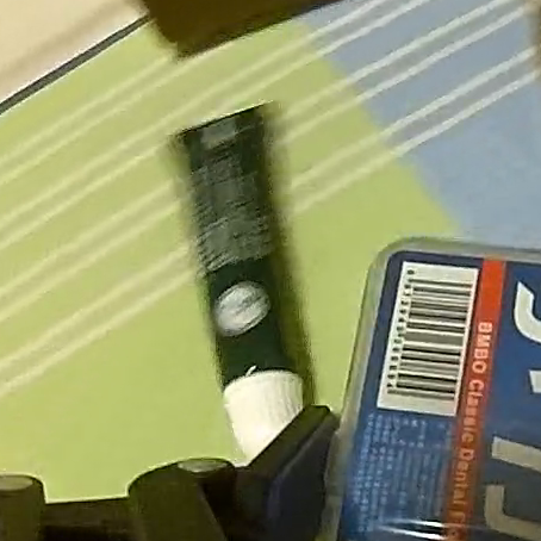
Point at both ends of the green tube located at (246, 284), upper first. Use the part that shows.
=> (223, 112) and (277, 455)
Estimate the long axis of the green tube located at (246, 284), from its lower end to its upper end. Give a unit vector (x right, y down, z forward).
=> (-0.14, -0.84, 0.52)
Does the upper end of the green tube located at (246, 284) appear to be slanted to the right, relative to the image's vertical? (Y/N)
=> N
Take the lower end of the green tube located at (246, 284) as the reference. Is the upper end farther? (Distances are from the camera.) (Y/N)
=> Y
